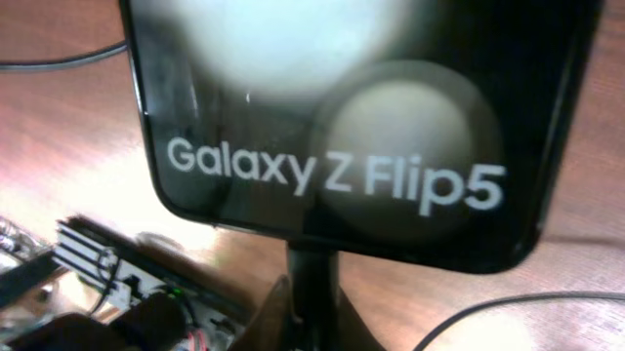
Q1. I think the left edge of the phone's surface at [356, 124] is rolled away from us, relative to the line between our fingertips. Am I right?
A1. Yes

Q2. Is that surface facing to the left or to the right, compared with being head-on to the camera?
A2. To the left

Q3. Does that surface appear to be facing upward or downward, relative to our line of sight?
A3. Downward

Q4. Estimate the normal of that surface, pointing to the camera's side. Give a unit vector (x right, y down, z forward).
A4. [-0.28, 0.29, -0.92]

